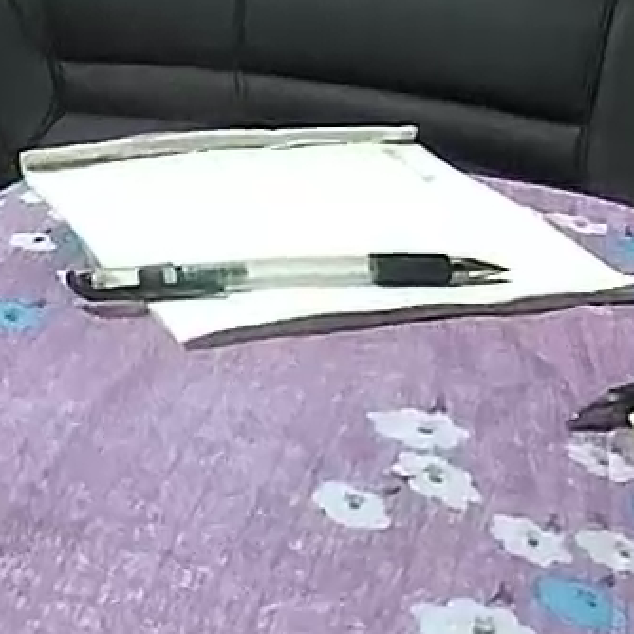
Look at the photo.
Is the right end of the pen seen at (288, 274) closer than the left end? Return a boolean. false
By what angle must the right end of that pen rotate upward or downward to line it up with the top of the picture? turn it 3 degrees downward
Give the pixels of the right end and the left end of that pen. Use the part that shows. (509, 271) and (68, 293)
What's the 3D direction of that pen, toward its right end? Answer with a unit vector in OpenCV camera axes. x=0.94, y=-0.10, z=0.32
